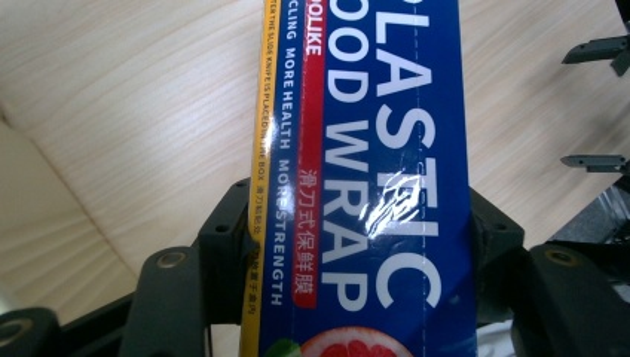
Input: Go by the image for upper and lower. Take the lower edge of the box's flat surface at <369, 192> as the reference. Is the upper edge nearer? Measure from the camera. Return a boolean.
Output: false
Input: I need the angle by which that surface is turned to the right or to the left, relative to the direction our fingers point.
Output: right by 3 deg
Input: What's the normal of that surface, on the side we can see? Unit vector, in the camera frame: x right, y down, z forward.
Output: x=0.04, y=-0.22, z=-0.97
